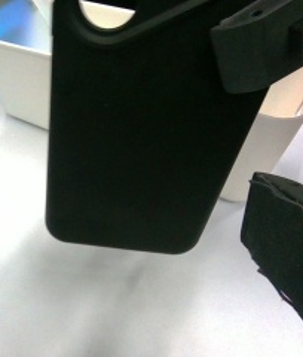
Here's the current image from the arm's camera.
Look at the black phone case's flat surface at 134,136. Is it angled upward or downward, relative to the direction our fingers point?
downward

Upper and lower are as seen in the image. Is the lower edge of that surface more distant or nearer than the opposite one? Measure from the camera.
more distant

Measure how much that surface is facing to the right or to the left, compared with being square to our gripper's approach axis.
5° to the left

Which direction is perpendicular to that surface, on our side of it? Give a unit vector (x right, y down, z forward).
(0.06, 0.60, -0.80)

